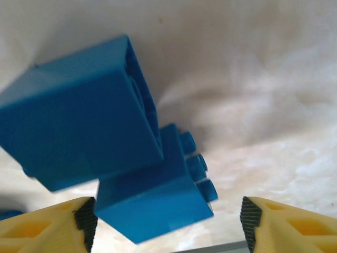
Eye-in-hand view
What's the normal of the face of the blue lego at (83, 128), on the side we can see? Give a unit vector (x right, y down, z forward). x=0.14, y=0.57, z=-0.81
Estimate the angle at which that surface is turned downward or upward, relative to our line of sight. 36° down.
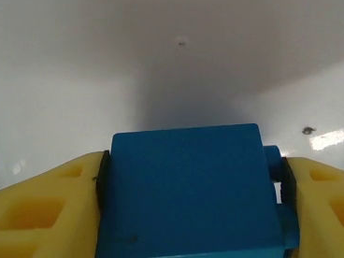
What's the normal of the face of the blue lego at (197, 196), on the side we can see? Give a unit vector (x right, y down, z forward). x=-0.10, y=-0.51, z=-0.85
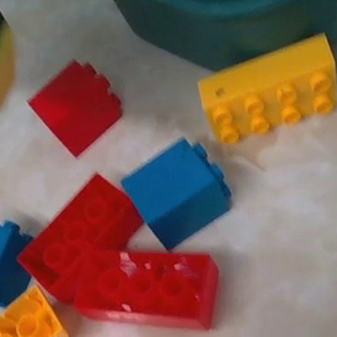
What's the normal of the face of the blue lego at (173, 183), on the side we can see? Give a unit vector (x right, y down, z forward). x=-0.31, y=-0.53, z=-0.79
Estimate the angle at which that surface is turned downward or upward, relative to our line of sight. 32° up.
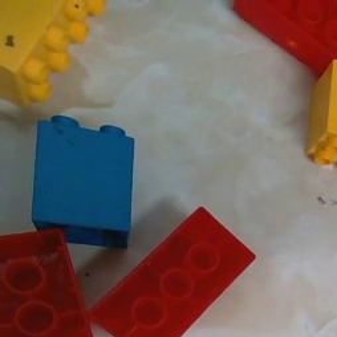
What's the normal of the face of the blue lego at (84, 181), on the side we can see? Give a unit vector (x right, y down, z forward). x=0.12, y=-0.34, z=-0.93
